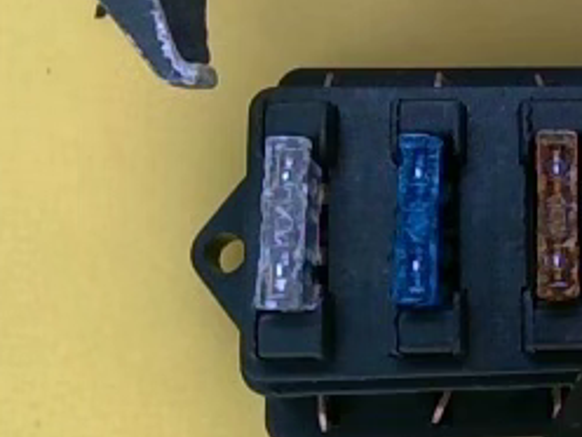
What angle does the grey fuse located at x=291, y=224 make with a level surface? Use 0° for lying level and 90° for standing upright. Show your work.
Ends: lower x=289, y=311; upper x=292, y=137
Axis, upper to lower (right, down, forward): x=-0.01, y=0.98, z=-0.18
Up: x=-0.23, y=-0.15, z=-0.96
Result: 1°.
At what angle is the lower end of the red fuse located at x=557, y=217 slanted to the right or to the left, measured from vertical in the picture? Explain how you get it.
Ends: lower x=556, y=301; upper x=557, y=132
Result: 0°.
